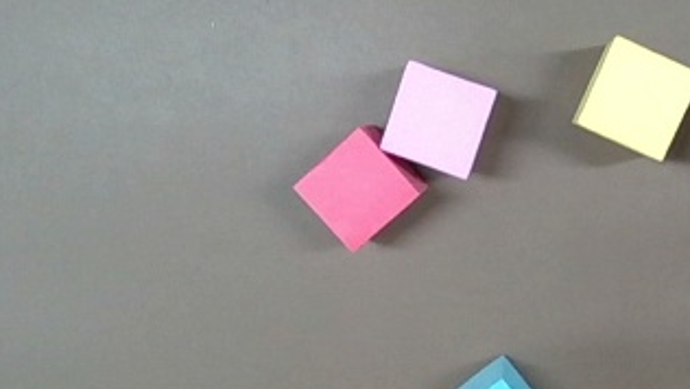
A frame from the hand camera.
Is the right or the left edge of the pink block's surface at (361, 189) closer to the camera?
The right edge.
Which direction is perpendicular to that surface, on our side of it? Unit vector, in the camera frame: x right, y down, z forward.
(-0.20, 0.08, -0.98)
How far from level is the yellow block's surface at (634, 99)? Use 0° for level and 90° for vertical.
0°.
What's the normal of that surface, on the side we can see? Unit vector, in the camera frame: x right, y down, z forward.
(-0.18, 0.08, -0.98)
